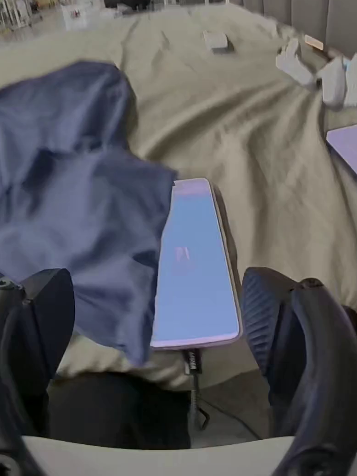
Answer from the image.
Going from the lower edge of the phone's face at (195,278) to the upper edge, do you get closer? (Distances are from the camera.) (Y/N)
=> N
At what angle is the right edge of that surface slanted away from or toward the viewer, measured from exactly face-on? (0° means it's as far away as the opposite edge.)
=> 1 degree toward
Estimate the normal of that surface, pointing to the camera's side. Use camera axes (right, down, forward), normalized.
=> [-0.07, -0.51, -0.86]
